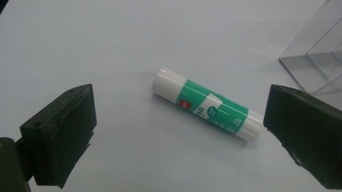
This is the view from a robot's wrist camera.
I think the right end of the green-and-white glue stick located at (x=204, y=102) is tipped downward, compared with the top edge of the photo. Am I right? Yes
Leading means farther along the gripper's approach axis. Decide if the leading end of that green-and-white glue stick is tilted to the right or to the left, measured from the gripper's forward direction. Left
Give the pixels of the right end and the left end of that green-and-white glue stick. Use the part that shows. (x=261, y=132) and (x=155, y=77)
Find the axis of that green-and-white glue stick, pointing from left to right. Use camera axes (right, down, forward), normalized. x=0.87, y=0.47, z=-0.15
